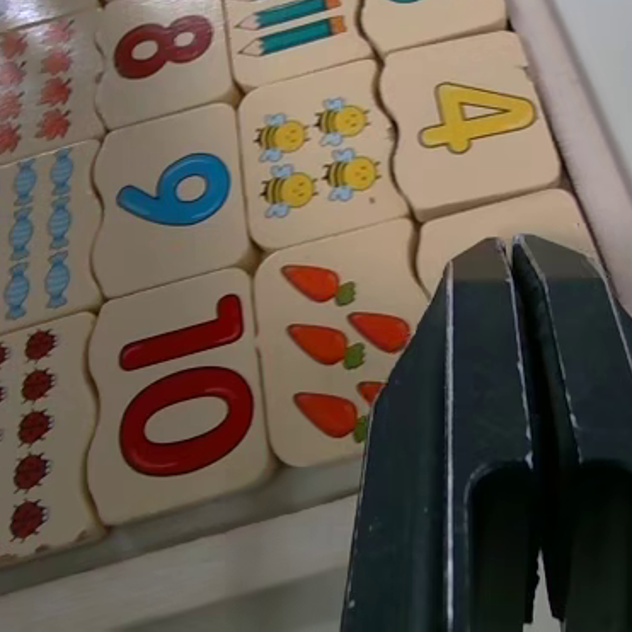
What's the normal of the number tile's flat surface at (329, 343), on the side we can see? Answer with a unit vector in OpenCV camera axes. x=-0.27, y=-0.32, z=-0.91
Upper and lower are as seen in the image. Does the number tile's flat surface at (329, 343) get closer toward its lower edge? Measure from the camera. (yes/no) Yes
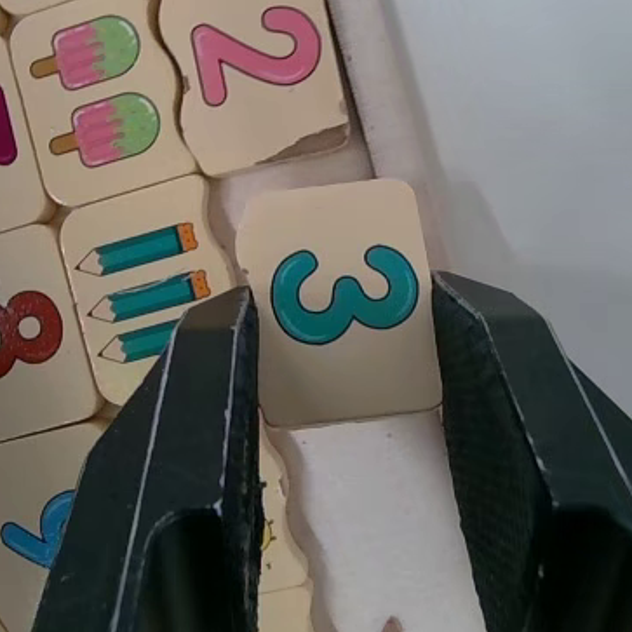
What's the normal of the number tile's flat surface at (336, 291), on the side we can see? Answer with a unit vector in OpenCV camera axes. x=-0.07, y=-0.24, z=-0.97
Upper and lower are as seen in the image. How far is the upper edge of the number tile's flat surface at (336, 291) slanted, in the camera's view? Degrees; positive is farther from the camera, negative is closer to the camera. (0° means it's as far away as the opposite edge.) 16
